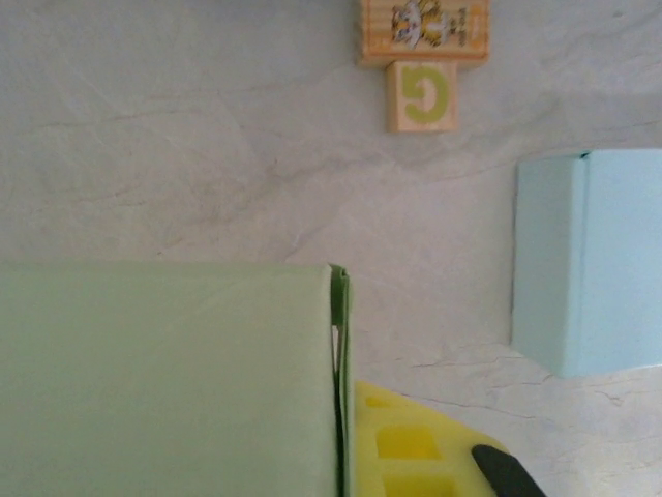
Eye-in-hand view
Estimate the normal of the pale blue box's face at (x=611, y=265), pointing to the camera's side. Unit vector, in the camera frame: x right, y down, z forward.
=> [0.17, 0.14, -0.98]
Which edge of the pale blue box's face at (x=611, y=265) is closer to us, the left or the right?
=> the left edge
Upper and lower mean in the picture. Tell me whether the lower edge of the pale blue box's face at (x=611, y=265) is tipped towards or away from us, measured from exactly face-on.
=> away from us
